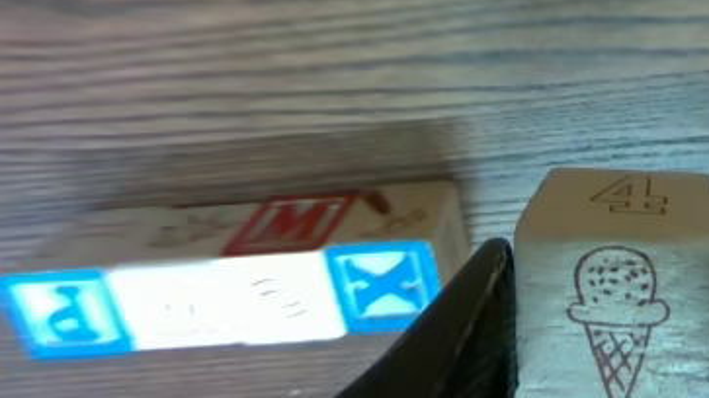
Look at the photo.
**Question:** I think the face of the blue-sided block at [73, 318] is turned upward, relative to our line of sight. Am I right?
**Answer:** No.

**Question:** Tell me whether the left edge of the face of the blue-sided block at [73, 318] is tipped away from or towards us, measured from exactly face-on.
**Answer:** Away.

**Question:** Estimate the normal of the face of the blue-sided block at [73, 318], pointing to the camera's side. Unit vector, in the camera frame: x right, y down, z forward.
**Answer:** (-0.31, 0.54, -0.78)

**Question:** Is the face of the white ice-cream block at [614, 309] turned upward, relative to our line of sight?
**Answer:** No.

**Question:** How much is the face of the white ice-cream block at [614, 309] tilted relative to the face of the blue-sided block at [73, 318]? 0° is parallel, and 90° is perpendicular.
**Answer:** 16°.

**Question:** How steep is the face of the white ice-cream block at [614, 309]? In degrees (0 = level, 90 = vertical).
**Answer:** 16°.

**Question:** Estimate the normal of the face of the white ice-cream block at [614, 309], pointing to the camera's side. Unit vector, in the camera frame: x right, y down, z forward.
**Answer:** (-0.43, 0.29, -0.85)

